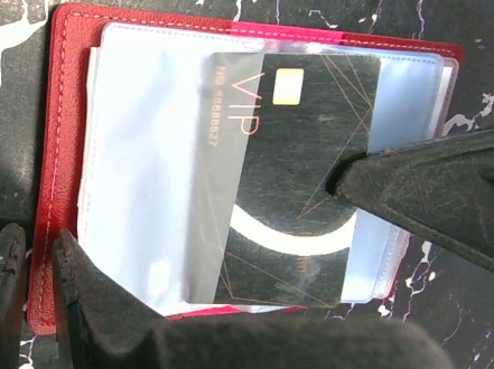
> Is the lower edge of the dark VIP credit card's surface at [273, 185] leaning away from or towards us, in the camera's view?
Away from us
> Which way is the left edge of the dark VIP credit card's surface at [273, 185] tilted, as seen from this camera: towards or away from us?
Towards us
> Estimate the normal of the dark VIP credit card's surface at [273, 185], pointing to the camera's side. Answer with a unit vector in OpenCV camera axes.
(0.42, 0.28, -0.86)
